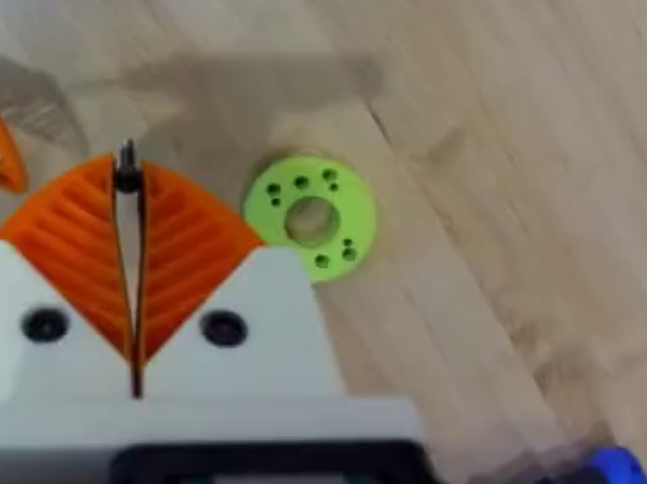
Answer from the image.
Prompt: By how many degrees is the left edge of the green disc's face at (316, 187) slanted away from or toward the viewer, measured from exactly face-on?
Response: toward by 12 deg

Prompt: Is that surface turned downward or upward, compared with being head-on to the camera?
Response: down

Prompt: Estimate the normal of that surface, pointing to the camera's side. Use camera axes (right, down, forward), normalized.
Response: [0.21, 0.27, -0.94]

